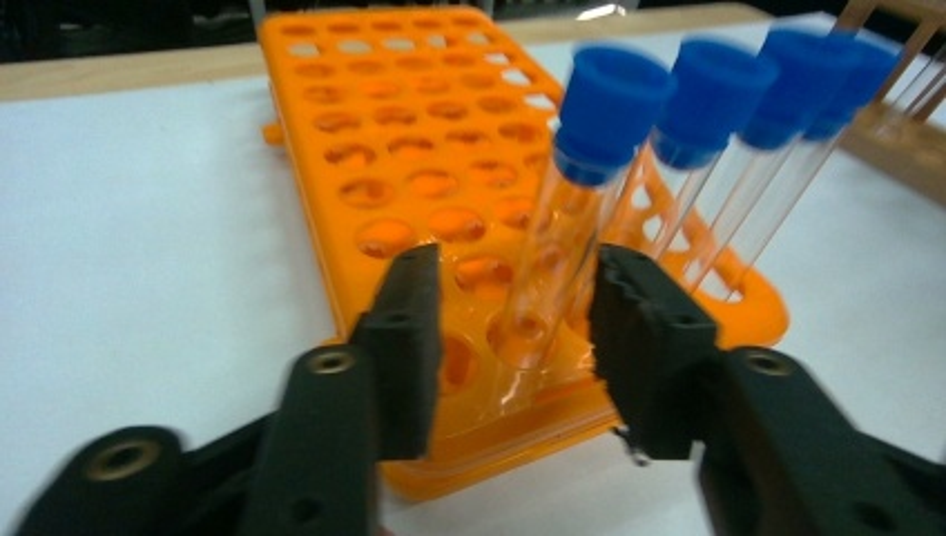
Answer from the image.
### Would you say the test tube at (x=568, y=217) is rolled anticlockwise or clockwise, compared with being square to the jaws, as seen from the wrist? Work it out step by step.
Ends: lower (x=512, y=367); upper (x=629, y=50)
Axis, upper to lower (right, down, forward): [-0.12, 0.65, 0.75]
Fingers: [0.00, -0.30, 0.95]
Result: clockwise

